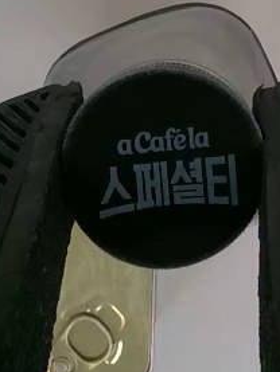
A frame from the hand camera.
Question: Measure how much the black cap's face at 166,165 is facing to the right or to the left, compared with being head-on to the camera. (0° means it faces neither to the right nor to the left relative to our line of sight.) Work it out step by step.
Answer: Normal (right, down, forward): [-0.11, 0.31, -0.94]
Result: 4 degrees left.

